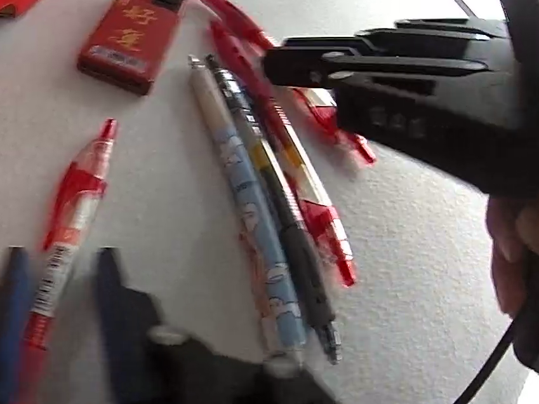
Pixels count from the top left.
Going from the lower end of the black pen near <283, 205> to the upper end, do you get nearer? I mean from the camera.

nope

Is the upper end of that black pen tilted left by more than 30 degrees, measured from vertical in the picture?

nope

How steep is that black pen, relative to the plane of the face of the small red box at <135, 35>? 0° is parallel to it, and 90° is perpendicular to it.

1 degree

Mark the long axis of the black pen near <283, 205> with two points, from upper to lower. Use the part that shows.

<212, 53> and <331, 365>

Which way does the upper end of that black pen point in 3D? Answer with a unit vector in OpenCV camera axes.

[-0.37, -0.90, 0.24]

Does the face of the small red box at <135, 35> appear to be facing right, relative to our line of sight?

yep

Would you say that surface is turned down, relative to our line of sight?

nope

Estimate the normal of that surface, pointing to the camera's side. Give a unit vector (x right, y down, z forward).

[0.49, -0.39, -0.78]

